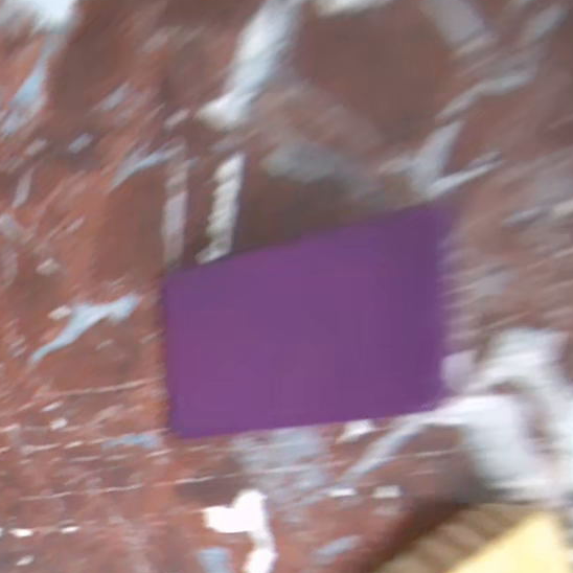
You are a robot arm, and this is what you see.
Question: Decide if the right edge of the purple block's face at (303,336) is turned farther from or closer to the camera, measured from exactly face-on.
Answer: closer to the camera

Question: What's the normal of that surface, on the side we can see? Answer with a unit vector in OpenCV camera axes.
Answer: x=-0.18, y=-0.04, z=-0.98

